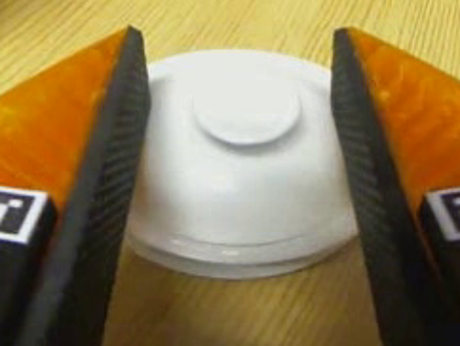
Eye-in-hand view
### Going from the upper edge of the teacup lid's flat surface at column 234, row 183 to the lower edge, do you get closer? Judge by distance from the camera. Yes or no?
Yes.

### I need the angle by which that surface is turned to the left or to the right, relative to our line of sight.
0 degrees.

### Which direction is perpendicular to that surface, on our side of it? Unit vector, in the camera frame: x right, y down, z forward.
(0.00, -0.26, -0.97)

